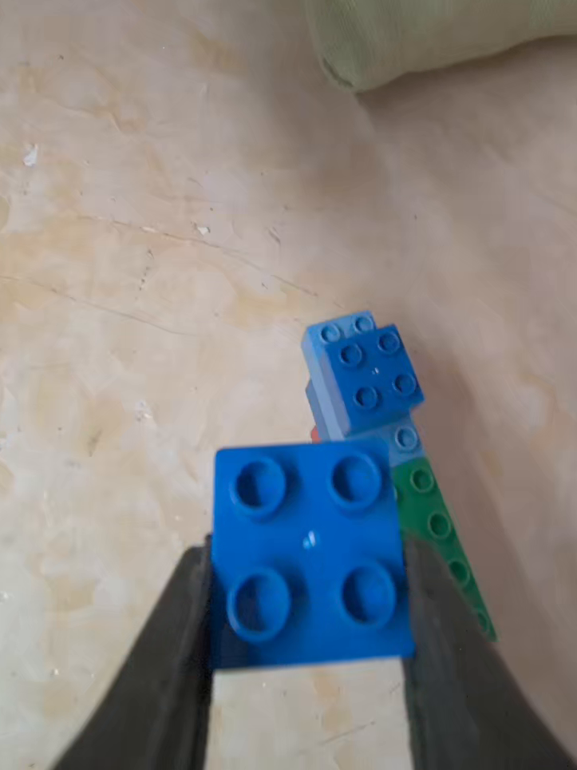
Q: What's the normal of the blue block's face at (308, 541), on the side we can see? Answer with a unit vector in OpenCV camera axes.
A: x=0.01, y=-0.40, z=-0.91
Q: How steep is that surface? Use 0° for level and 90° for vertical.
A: 9°
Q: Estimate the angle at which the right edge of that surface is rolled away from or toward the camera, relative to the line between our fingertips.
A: 2° away
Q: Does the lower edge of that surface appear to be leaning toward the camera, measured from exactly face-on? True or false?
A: true
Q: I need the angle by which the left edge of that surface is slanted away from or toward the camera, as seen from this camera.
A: 3° toward
